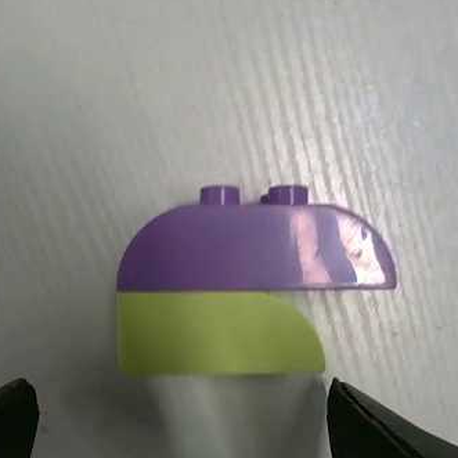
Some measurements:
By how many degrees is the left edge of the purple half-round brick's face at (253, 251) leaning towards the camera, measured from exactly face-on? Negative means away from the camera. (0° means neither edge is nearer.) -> 5
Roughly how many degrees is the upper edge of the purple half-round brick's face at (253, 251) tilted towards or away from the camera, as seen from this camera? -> 4° away from the camera
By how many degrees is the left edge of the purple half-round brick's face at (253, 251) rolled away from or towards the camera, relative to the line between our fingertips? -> 0°
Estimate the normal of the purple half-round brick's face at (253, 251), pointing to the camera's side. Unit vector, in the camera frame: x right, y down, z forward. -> [0.04, -0.11, -0.99]
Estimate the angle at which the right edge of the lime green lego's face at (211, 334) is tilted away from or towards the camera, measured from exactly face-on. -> 2° away from the camera
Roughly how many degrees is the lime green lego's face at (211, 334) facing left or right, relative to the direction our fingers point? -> 2° right
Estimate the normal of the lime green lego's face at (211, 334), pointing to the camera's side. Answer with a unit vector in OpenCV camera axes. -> [0.06, -0.05, -1.00]
